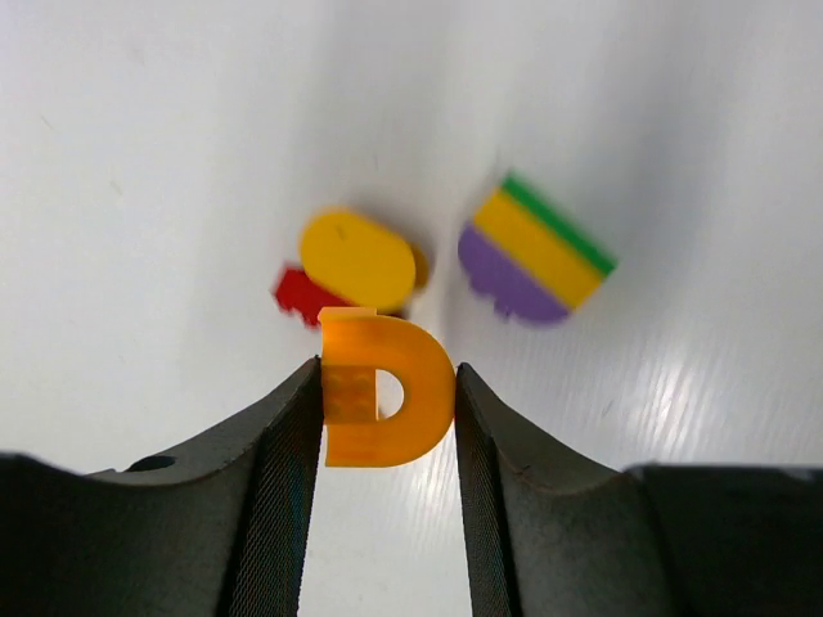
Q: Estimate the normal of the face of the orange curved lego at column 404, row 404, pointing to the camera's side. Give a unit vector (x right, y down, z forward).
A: (0.07, 0.23, -0.97)
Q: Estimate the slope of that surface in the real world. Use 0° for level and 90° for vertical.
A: 20°
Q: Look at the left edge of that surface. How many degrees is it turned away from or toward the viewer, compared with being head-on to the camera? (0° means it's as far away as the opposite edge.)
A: 4° toward
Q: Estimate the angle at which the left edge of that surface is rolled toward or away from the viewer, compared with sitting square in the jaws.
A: 5° toward
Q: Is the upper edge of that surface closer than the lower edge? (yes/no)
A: Yes
